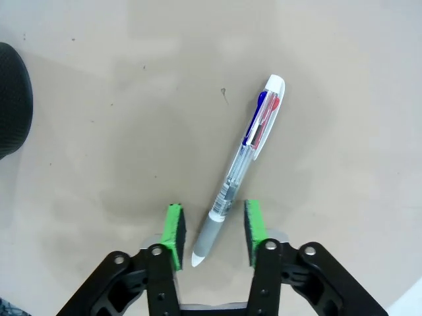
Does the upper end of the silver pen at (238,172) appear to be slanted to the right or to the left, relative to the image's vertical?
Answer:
To the right
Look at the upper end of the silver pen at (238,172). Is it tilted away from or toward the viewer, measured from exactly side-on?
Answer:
Toward the viewer
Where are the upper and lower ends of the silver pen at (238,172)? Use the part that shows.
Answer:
(280,77) and (193,266)
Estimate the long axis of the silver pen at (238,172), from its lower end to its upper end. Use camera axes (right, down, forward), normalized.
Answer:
[0.35, -0.87, -0.34]
